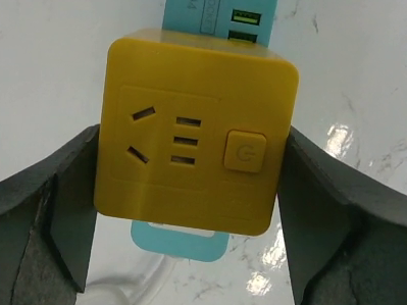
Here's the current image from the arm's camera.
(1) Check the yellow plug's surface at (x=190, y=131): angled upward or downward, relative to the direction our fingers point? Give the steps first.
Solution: Normal (right, down, forward): x=0.03, y=0.33, z=-0.94
Fingers: x=-0.01, y=-0.86, z=0.50
Result: up
